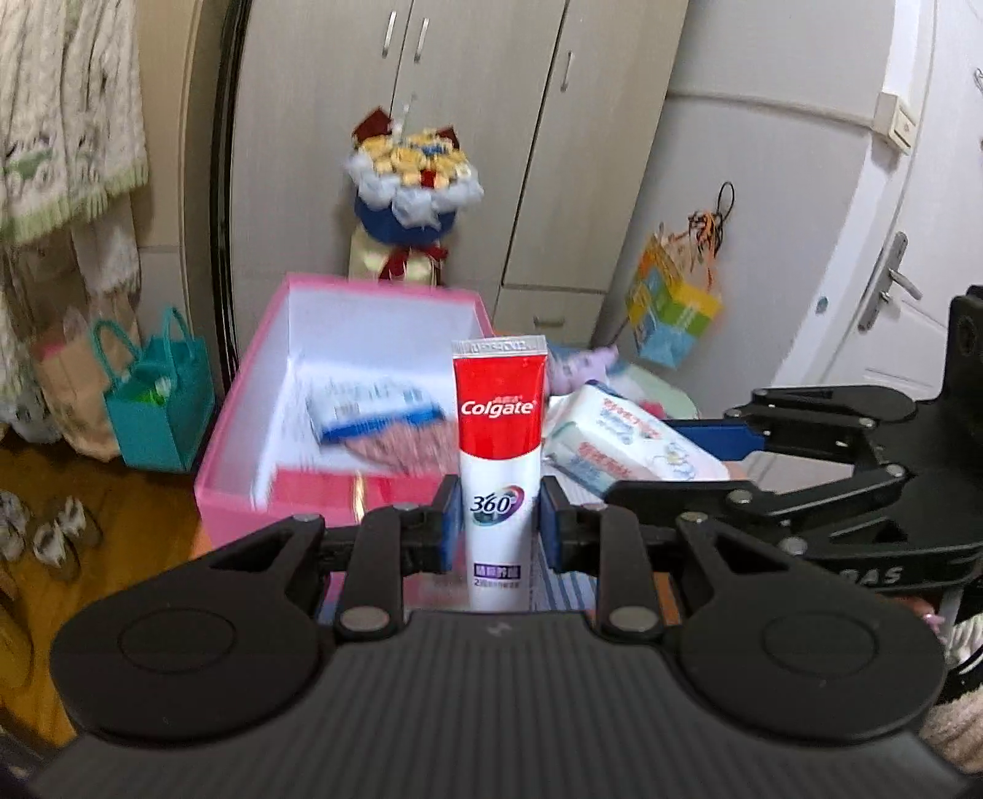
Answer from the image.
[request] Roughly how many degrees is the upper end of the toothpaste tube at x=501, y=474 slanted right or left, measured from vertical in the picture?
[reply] 0°.
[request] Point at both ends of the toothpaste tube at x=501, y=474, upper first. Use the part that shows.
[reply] x=500, y=335 and x=500, y=612
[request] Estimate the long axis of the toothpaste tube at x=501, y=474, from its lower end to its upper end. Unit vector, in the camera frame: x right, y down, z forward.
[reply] [0.00, -1.00, -0.03]
